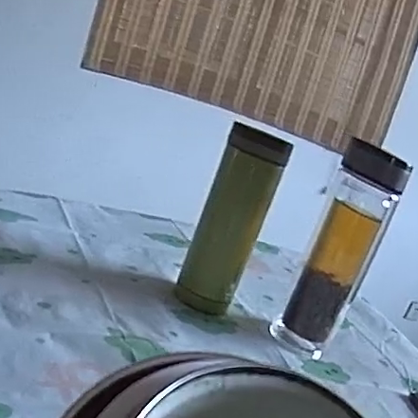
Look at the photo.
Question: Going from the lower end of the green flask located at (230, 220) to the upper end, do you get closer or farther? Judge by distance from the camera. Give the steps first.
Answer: Ends: upper (264, 132); lower (195, 310)
Axis, lower to upper (right, down, forward): [0.35, -0.92, -0.16]
Result: Closer.

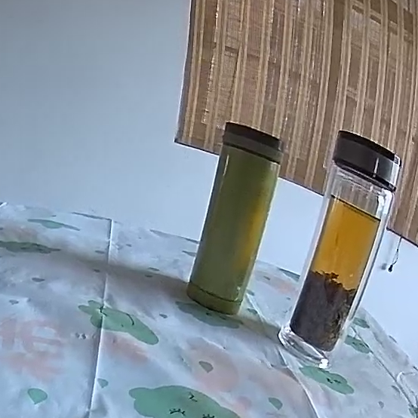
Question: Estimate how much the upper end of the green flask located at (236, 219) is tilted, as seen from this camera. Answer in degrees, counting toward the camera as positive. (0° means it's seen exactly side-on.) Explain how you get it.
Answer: Ends: upper (254, 128); lower (211, 310)
Axis, lower to upper (right, down, forward): [0.26, -0.96, -0.09]
Result: 6

